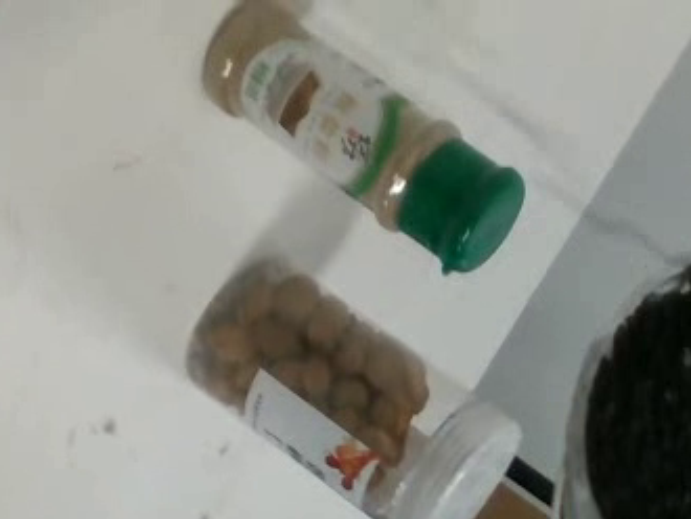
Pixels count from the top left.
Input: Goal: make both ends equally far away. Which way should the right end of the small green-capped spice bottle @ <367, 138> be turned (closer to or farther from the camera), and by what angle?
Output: Turn it 25 degrees farther from the camera.
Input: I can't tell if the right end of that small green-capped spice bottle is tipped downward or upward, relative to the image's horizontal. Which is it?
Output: Down.
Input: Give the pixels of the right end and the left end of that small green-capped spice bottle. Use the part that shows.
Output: <502, 241> and <219, 26>
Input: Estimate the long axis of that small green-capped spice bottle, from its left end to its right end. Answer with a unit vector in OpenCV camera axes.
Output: x=0.73, y=0.56, z=-0.38
